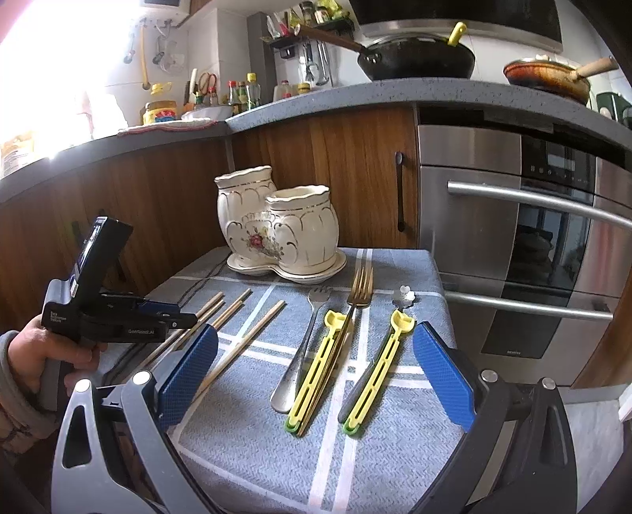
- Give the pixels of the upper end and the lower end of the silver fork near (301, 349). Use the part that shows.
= (323, 285) and (279, 412)
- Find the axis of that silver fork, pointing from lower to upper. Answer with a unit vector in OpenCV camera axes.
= [0.20, -0.41, 0.89]
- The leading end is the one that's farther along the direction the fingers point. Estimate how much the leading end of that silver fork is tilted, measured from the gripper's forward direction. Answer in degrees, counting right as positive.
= 12
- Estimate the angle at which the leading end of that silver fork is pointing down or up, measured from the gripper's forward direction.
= 11° up
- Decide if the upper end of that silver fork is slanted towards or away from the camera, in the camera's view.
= away
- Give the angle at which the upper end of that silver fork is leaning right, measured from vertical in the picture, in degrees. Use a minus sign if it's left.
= 19
